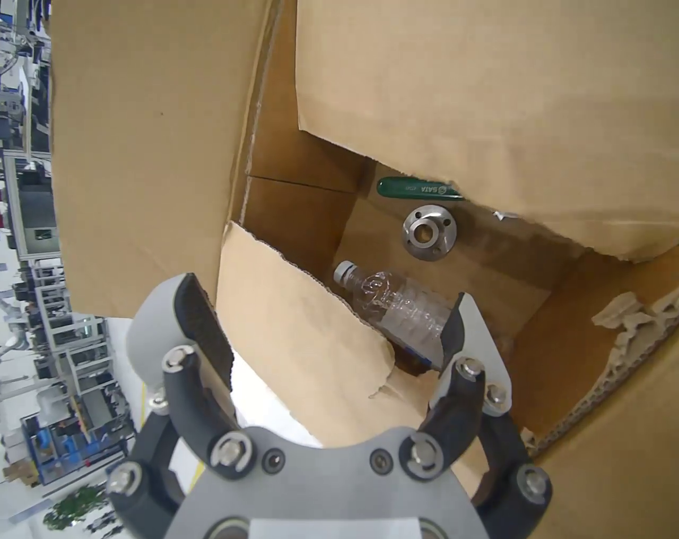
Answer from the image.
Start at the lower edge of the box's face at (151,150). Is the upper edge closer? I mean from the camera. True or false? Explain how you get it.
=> Normal (right, down, forward): x=0.26, y=0.57, z=-0.78
Result: True.
